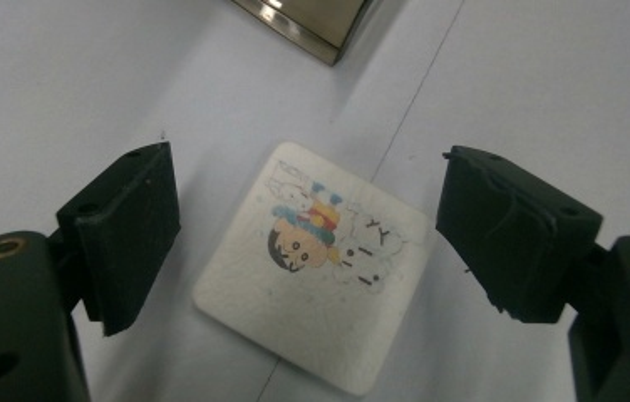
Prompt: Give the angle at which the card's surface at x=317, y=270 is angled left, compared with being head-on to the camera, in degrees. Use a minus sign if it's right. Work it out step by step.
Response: Normal (right, down, forward): [0.19, -0.19, -0.96]
Result: -11

